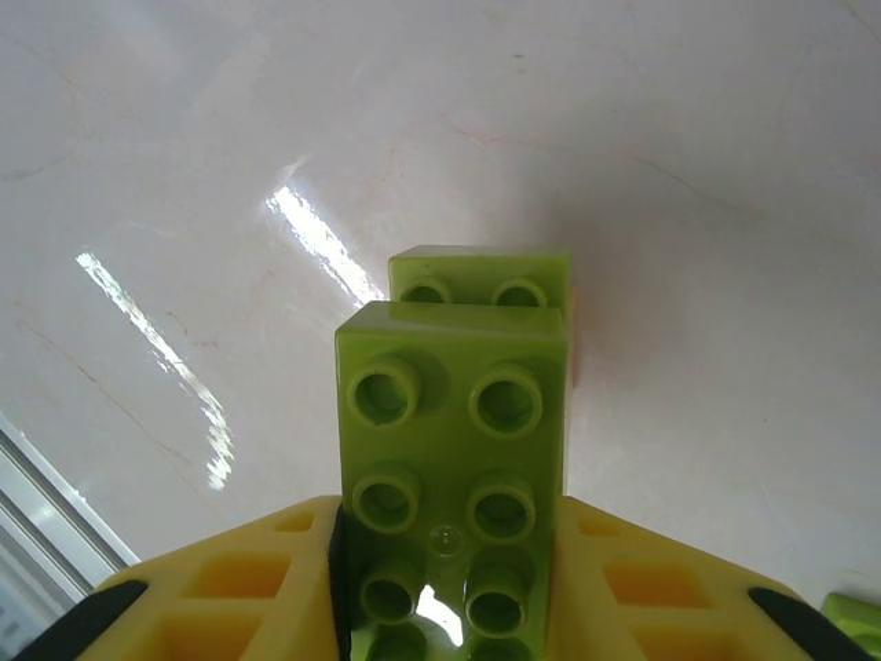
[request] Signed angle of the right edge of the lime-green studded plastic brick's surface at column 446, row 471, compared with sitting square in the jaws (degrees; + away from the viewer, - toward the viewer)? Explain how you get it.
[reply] Normal (right, down, forward): (-0.12, 0.22, -0.97)
Line between the fingertips: (1.00, 0.01, 0.00)
Result: -7
